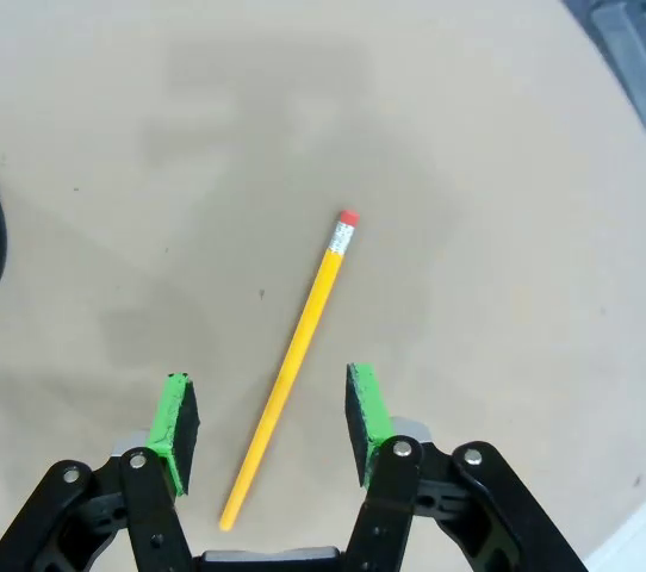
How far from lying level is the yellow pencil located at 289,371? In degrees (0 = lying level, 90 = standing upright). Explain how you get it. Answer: Ends: upper 350,210; lower 222,529
Axis, lower to upper (right, down, forward): [0.35, -0.90, -0.26]
Up: [0.18, 0.34, -0.92]
Result: 0°
